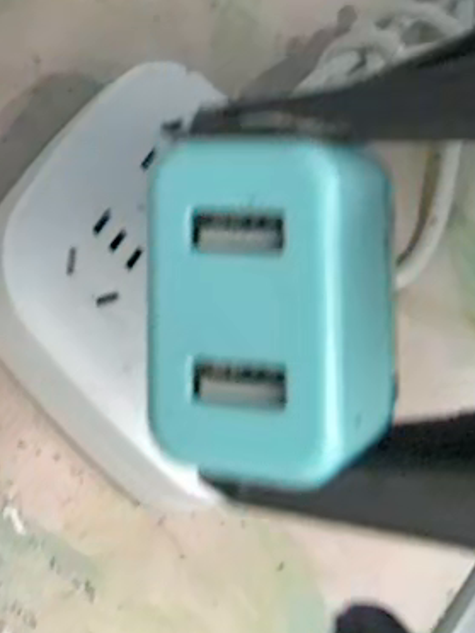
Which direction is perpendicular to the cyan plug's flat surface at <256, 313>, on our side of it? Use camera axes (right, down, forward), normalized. x=-0.27, y=0.09, z=-0.96
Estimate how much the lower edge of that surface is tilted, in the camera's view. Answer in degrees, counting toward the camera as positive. -5
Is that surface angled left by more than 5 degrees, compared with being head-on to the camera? Yes
